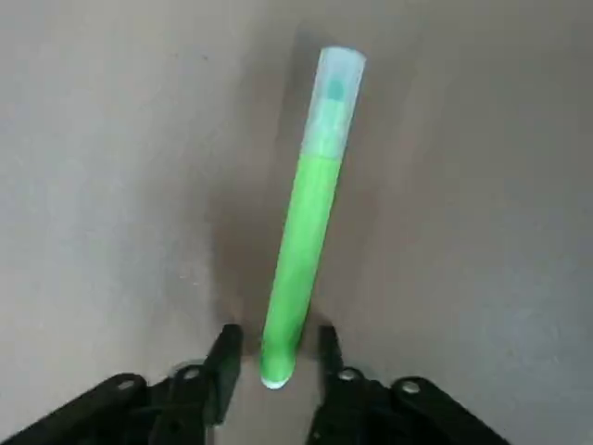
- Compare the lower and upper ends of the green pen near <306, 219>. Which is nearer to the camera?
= the upper end
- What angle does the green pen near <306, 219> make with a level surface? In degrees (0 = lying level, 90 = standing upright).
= 2 deg
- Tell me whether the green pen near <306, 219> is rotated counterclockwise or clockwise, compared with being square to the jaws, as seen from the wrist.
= clockwise
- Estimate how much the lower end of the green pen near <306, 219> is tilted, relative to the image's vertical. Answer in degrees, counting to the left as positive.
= 12
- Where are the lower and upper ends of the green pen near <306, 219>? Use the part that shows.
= <270, 388> and <343, 47>
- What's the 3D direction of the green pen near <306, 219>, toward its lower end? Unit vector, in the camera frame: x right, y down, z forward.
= x=-0.20, y=0.95, z=0.24
